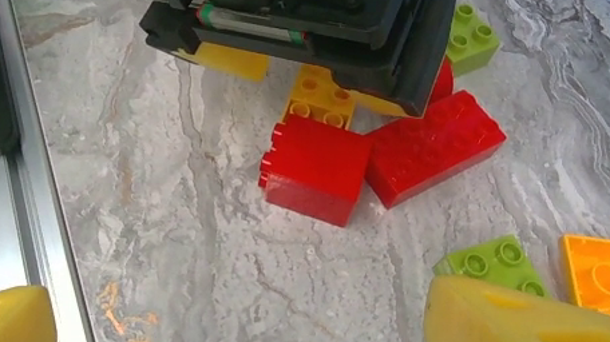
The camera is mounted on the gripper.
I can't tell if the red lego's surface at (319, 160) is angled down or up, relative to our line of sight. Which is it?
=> up
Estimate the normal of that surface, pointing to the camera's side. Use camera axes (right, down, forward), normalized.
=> (0.10, -0.42, -0.90)
